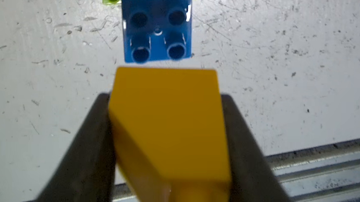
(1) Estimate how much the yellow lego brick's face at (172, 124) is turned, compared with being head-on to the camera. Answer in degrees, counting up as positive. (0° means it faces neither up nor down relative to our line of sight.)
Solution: 23
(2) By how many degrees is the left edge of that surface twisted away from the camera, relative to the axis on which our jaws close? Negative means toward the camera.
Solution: 1
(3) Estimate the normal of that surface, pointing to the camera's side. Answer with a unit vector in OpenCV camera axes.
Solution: (0.02, -0.45, -0.89)
